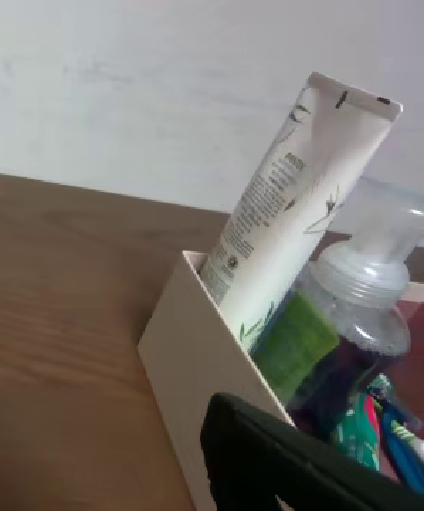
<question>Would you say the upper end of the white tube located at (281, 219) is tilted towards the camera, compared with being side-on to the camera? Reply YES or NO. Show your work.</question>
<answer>Ends: upper (357, 81); lower (216, 335)
Axis, lower to upper (right, down, forward): [0.40, -0.88, -0.28]
Result: YES</answer>
